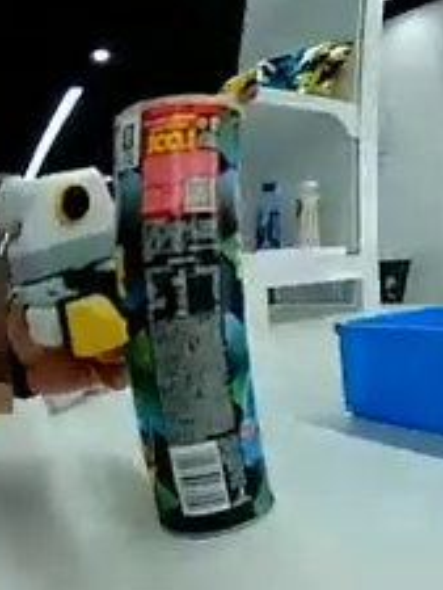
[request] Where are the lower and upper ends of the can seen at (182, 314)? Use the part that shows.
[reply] (222, 530) and (179, 95)
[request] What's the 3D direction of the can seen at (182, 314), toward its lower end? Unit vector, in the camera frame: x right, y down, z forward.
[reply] x=0.11, y=0.99, z=0.03
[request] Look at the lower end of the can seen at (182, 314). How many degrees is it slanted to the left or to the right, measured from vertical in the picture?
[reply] 6 deg right
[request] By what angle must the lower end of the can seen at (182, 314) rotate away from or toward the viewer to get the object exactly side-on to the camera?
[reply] turn it 4 deg toward the viewer
